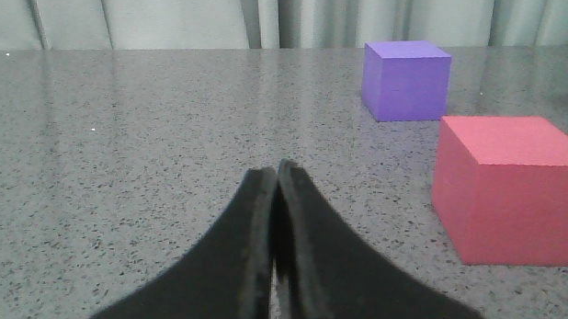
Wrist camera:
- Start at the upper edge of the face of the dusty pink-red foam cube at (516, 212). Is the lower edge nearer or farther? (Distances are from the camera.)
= farther
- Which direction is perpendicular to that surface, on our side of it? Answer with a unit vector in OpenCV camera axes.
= (-0.04, 0.48, -0.88)
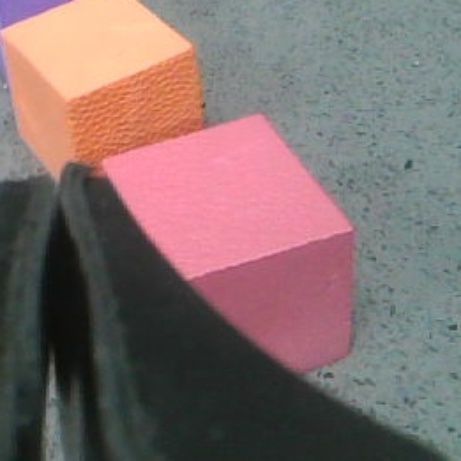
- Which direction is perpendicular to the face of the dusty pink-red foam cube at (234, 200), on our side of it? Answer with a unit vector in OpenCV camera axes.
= (-0.03, -0.69, -0.72)
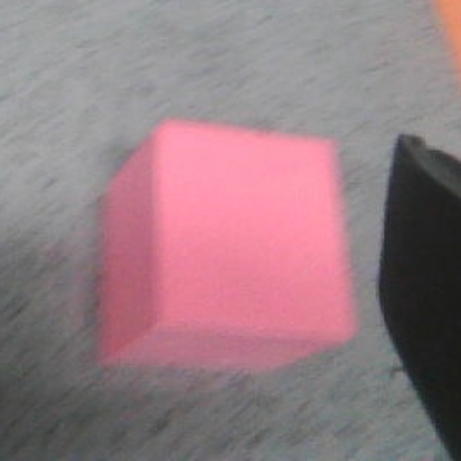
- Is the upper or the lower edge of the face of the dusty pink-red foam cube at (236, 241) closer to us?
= the lower edge
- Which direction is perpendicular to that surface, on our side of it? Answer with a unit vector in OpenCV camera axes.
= (0.36, -0.27, -0.89)
